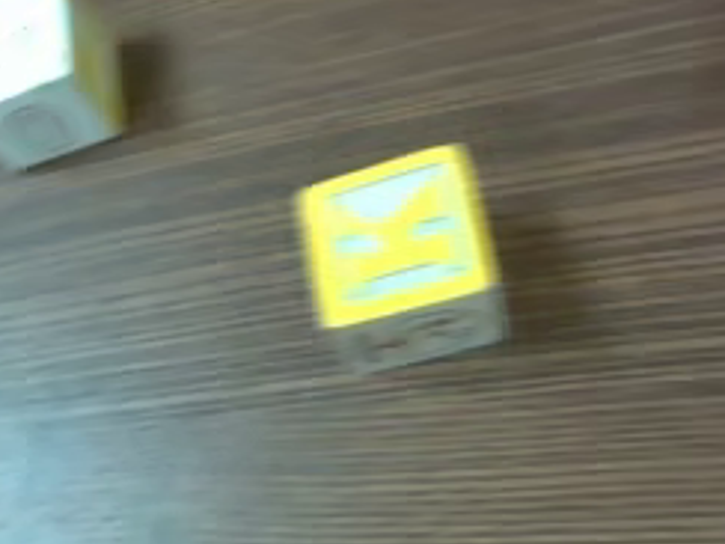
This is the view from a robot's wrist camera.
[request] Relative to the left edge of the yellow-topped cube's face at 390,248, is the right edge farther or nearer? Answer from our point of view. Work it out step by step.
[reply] Normal (right, down, forward): x=-0.20, y=-0.33, z=-0.92
Result: nearer
